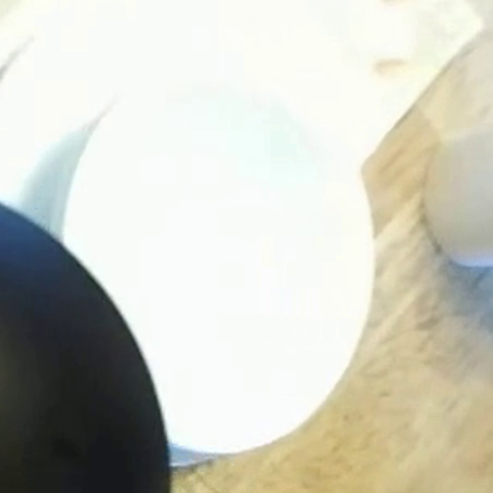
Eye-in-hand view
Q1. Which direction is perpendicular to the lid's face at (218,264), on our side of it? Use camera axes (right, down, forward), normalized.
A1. x=0.69, y=-0.10, z=-0.71

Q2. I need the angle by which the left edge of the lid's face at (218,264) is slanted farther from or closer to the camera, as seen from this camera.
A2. 43° closer.

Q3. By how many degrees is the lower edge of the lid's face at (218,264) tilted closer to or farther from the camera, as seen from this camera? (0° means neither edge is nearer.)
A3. 7° closer.

